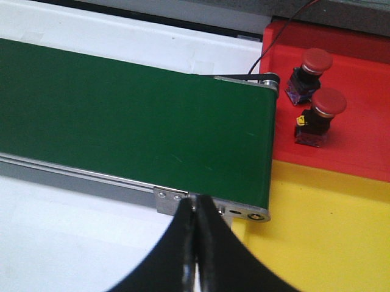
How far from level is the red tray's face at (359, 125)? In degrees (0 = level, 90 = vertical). 1°
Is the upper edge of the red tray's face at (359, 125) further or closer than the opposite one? Further
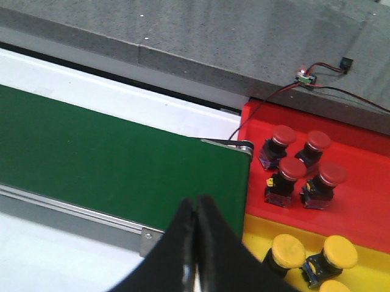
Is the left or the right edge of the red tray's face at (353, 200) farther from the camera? The right edge
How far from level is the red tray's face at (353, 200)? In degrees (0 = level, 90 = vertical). 3°
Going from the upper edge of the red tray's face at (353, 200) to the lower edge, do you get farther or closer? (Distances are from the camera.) Closer
